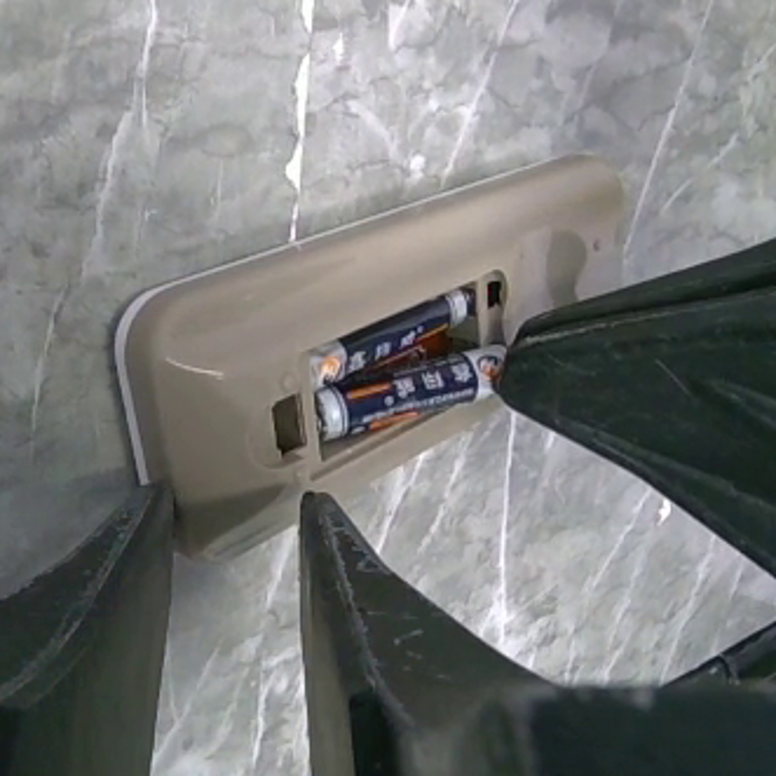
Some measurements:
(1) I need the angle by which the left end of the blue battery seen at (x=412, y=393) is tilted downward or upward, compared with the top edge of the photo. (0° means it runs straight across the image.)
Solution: Down by 16°.
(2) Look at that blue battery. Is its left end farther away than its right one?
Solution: No.
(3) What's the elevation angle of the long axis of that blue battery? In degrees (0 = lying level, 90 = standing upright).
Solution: 8°.
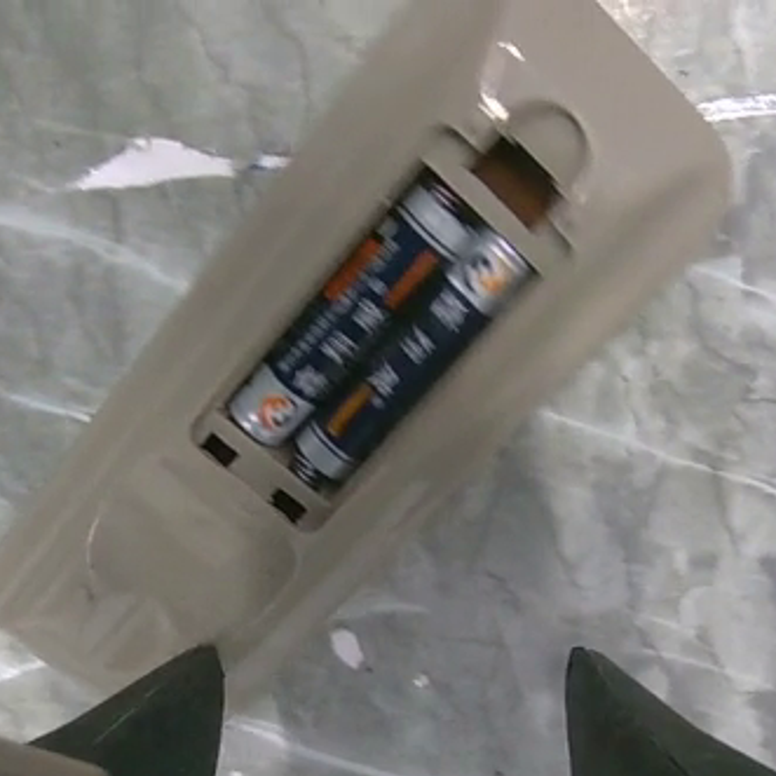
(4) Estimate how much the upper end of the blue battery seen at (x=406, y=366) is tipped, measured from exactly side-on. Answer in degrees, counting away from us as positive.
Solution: -15
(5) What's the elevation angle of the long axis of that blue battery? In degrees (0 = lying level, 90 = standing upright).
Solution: 2°.
